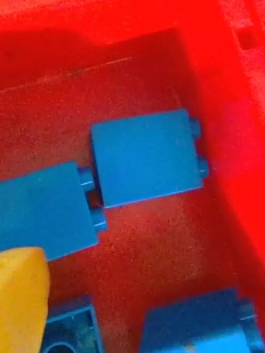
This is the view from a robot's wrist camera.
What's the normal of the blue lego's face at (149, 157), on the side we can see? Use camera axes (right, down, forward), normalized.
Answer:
[0.10, -0.03, -0.99]
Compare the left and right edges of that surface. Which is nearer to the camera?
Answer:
left
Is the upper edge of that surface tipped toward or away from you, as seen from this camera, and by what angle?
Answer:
away by 4°
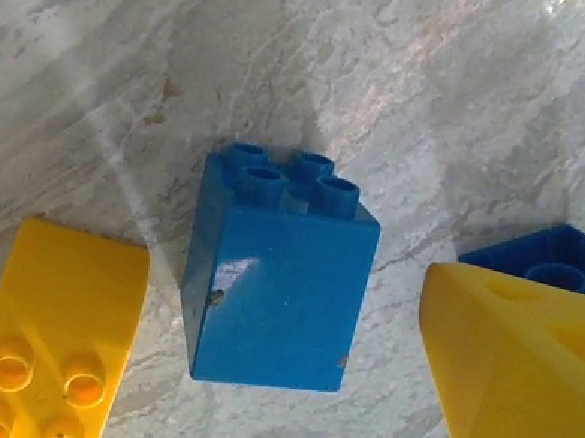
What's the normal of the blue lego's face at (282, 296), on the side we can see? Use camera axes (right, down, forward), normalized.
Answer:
[0.25, 0.41, -0.88]
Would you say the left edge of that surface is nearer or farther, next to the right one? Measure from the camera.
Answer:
nearer
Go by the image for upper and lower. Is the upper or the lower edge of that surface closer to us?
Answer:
upper
